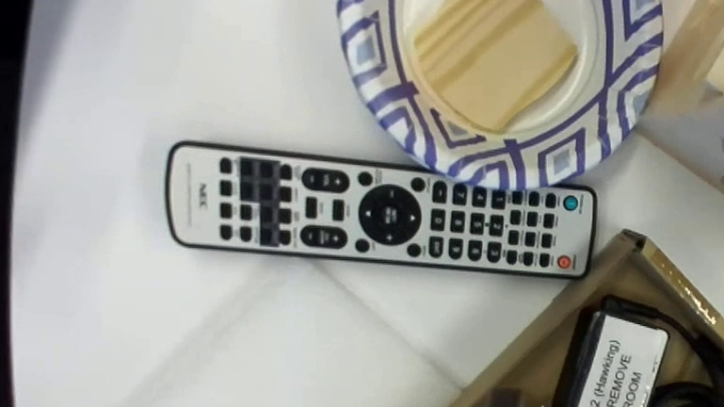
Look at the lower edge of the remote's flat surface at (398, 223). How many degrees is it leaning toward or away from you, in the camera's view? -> 5° away
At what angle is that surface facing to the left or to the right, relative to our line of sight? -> 2° left
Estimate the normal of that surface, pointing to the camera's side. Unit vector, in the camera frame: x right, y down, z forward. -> (-0.07, 0.06, -1.00)
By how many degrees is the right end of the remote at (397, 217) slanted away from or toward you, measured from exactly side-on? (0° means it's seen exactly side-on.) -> 2° toward
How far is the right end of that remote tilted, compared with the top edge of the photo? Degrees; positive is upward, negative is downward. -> -7
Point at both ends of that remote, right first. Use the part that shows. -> (594, 242) and (165, 188)
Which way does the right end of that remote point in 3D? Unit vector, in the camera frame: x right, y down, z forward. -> (0.99, 0.11, -0.07)
